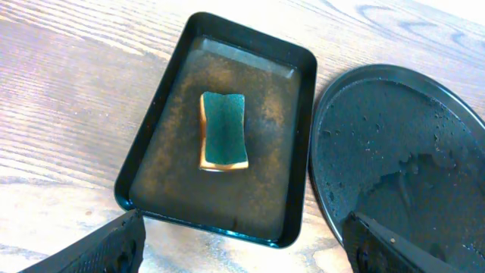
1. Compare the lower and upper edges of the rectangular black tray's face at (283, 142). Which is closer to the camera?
Lower
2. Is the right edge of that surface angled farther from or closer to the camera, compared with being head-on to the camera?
Farther
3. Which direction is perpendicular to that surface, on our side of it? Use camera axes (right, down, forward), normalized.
(0.24, -0.38, -0.89)
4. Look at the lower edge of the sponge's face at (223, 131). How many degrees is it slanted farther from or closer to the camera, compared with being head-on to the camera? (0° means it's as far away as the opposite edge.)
Closer by 23 degrees
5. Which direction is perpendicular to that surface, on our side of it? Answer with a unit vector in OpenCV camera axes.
(0.20, -0.36, -0.91)
